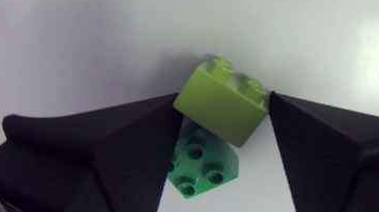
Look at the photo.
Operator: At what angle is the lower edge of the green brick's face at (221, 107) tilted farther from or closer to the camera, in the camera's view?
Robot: Farther from the camera by 15°.
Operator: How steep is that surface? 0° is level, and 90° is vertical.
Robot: 4°.
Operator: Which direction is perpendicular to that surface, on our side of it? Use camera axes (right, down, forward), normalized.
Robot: [-0.16, 0.25, -0.95]
